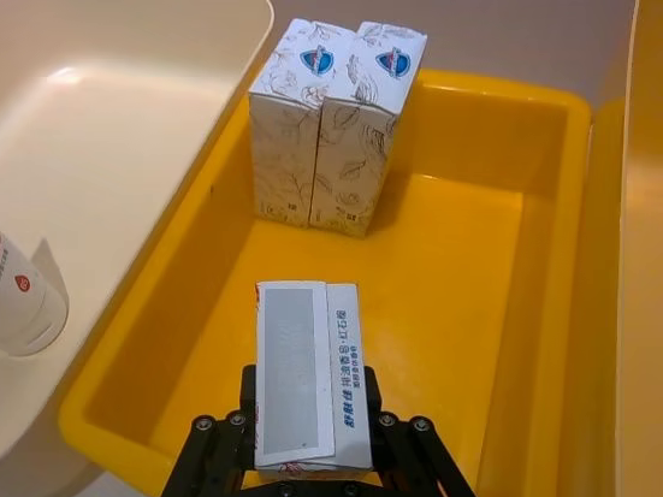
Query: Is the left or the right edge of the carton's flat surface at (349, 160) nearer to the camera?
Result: The right edge.
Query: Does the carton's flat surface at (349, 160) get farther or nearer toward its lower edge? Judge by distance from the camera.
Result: Farther.
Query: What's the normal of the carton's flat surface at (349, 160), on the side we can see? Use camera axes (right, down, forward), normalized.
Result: (-0.29, 0.79, -0.55)
